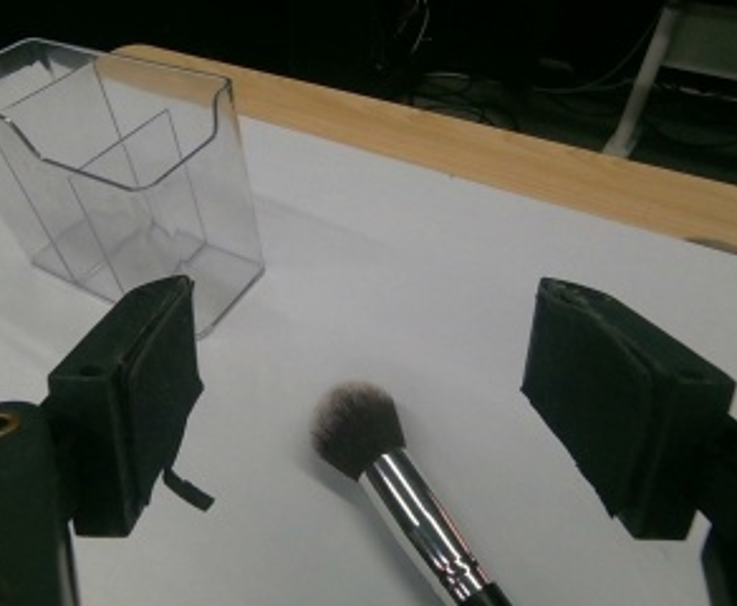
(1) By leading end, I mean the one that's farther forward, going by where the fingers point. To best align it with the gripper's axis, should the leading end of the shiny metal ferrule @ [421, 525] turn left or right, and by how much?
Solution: Turn it right by 34°.
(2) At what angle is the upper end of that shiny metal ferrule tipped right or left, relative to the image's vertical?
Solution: Left by 35°.
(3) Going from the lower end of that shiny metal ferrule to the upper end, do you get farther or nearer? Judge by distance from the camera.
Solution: Farther.
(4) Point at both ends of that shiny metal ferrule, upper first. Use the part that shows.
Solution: [376, 460] and [471, 597]
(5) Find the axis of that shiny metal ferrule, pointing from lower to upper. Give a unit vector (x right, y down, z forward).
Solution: x=-0.55, y=-0.65, z=0.53
